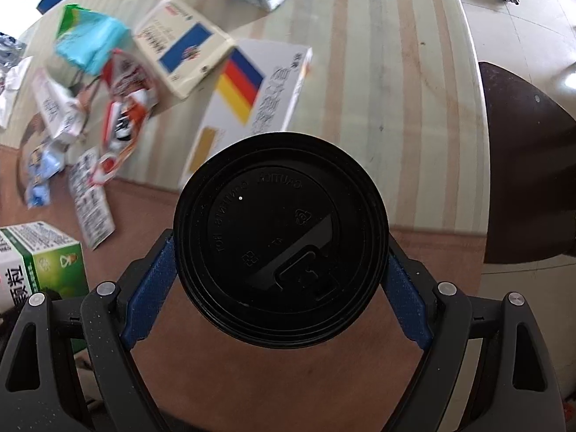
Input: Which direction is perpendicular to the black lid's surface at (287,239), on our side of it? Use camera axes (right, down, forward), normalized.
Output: x=-0.07, y=0.03, z=-1.00
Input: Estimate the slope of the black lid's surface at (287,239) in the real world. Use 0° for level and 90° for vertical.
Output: 8 deg.
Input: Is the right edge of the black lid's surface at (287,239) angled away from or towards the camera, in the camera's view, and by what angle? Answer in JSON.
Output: {"direction": "towards", "degrees": 4}
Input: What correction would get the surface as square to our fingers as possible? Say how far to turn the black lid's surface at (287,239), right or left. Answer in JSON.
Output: {"turn": "right", "degrees": 7}
